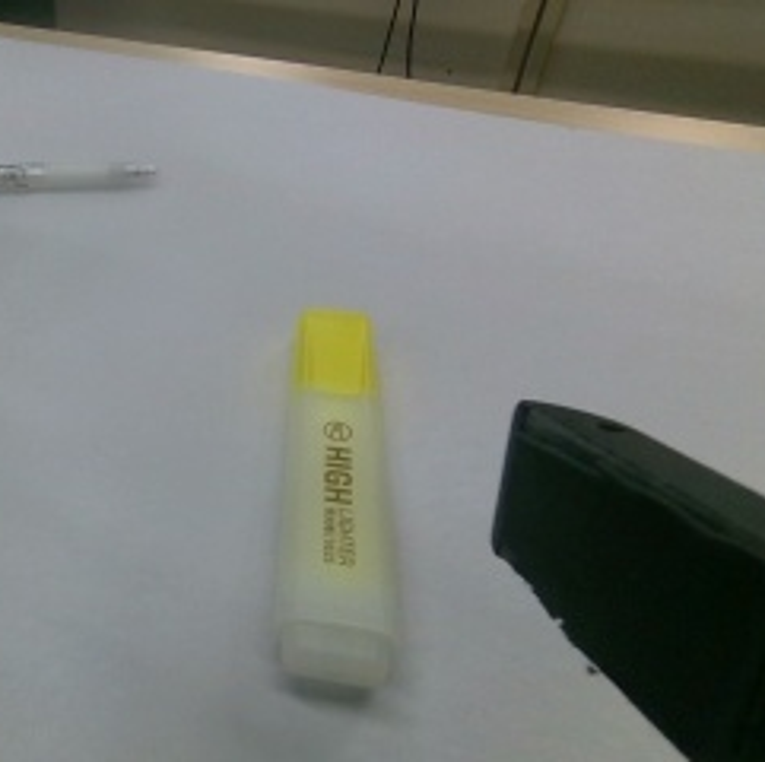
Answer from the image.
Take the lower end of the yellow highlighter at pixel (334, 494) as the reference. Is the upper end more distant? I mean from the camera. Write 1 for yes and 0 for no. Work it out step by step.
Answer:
Ends: upper (331, 308); lower (337, 696)
Axis, lower to upper (right, down, forward): (-0.06, -0.65, 0.76)
Result: 1
